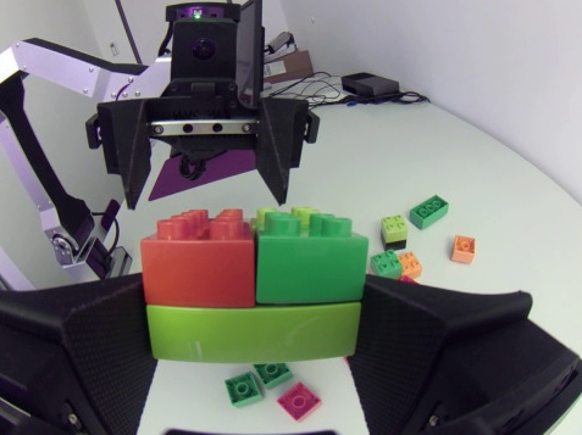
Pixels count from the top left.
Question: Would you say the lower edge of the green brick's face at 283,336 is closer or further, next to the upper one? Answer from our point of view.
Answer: further

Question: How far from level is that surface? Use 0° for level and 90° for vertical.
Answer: 63 deg

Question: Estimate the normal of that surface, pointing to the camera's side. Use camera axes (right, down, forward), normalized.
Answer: x=0.18, y=0.16, z=-0.97

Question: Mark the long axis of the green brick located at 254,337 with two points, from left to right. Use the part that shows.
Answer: 145,332 and 362,327

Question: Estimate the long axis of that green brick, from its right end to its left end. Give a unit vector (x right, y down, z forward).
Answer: x=-0.99, y=0.03, z=-0.14

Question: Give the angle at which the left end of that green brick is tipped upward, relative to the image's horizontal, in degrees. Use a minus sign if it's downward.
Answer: -1

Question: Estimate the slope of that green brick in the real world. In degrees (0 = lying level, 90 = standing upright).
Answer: 15 deg

